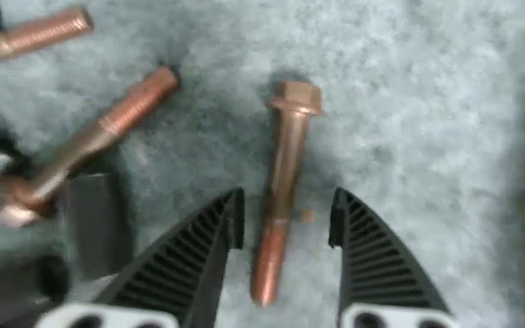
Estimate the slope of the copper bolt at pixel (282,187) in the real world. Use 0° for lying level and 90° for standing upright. 5°
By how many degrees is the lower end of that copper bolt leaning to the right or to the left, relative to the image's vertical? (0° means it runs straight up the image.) left by 10°
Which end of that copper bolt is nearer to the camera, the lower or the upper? upper
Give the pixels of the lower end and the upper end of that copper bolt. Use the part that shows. (262,305) and (300,81)
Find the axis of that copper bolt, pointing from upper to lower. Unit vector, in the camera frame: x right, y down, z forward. x=-0.16, y=0.98, z=0.14
